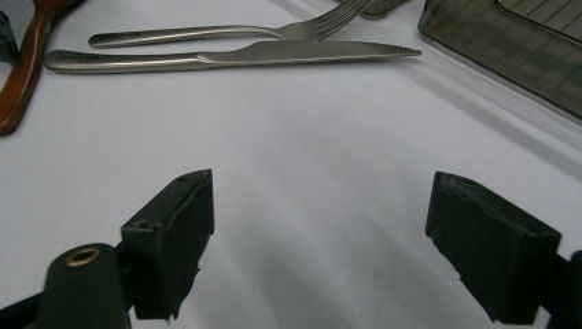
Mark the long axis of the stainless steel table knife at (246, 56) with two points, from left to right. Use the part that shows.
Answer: (46, 68) and (421, 47)
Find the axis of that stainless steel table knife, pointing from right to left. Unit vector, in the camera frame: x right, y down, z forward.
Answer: [-1.00, 0.02, 0.09]
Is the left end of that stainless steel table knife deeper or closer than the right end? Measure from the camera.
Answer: deeper
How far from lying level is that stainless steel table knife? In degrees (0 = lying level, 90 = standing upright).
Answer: 1 deg
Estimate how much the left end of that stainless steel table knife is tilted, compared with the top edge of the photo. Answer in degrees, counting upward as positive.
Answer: -3
